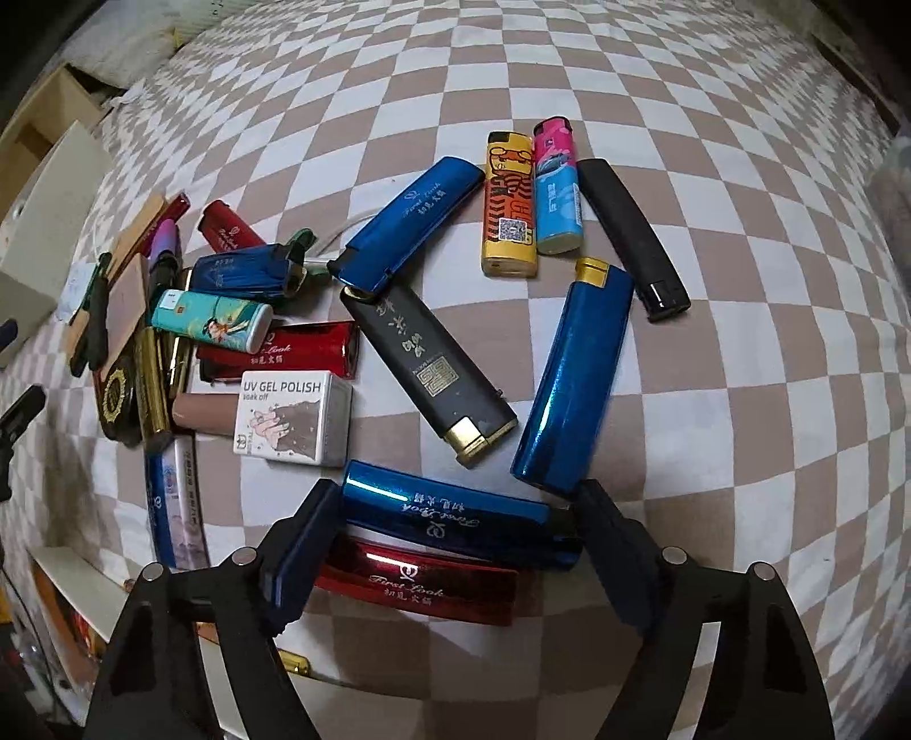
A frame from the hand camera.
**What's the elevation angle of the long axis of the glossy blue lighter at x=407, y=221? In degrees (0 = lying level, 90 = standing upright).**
8 degrees

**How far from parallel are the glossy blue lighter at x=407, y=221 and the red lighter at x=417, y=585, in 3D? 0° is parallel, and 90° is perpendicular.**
67 degrees

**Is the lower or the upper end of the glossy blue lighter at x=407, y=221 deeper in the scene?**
the upper end

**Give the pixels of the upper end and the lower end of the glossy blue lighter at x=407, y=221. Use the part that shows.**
x=471, y=160 and x=347, y=287

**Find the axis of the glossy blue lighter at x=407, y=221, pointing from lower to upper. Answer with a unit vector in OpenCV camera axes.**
(0.54, -0.80, 0.28)

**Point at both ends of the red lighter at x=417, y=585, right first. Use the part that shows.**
x=514, y=601 and x=321, y=559

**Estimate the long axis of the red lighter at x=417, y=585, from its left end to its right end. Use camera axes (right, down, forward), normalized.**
(0.98, 0.11, -0.16)

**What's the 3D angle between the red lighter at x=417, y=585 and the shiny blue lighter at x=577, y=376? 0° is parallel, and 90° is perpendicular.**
77 degrees

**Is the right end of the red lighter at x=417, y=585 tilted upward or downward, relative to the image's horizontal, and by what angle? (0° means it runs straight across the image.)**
downward by 12 degrees

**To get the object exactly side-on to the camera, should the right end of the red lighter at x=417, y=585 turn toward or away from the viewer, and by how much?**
turn it away from the viewer by 10 degrees

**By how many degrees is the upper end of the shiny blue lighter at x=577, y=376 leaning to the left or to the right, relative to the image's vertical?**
to the right by 17 degrees

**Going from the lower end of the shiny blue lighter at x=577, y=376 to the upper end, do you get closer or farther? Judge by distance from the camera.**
farther

